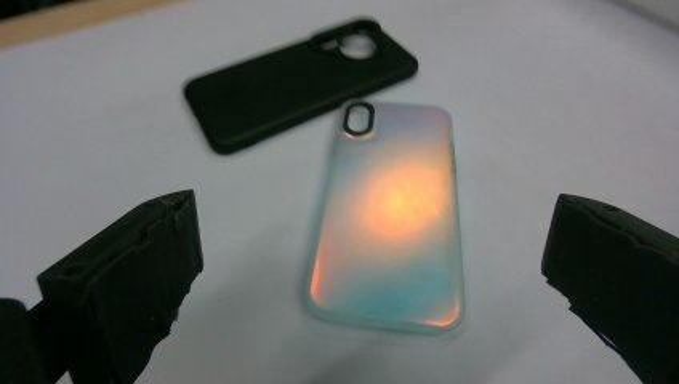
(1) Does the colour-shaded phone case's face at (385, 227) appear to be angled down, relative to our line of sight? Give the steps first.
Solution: Normal (right, down, forward): x=0.00, y=-0.55, z=-0.83
Result: No.
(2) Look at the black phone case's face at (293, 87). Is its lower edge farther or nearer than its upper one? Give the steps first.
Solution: Normal (right, down, forward): x=0.01, y=-0.54, z=-0.84
Result: Nearer.
